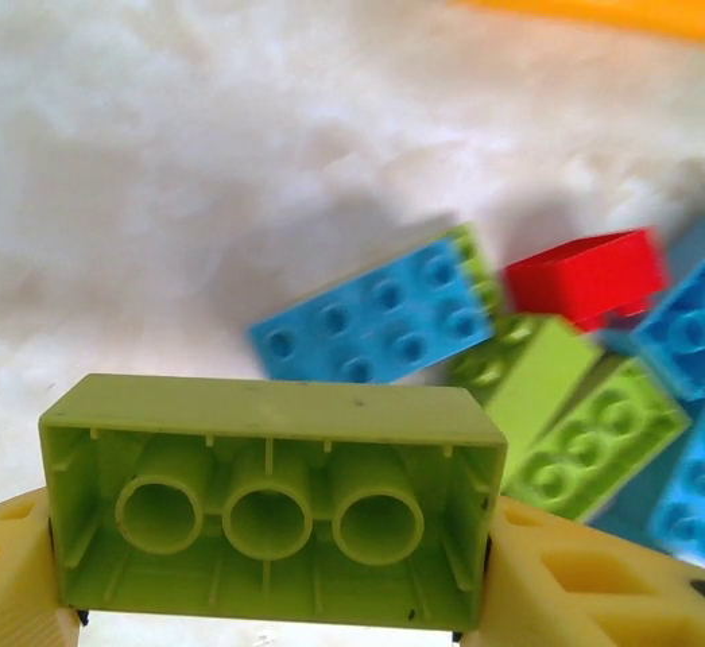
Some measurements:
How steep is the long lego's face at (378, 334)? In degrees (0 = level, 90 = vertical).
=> 2°.
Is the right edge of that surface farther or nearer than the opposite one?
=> Farther.
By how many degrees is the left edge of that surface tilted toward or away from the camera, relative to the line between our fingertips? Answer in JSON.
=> {"direction": "toward", "degrees": 3}
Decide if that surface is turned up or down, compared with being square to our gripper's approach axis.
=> Up.
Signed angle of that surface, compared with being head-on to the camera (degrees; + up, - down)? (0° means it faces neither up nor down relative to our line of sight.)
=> -4
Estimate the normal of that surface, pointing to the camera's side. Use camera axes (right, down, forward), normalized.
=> x=0.21, y=0.05, z=-0.98
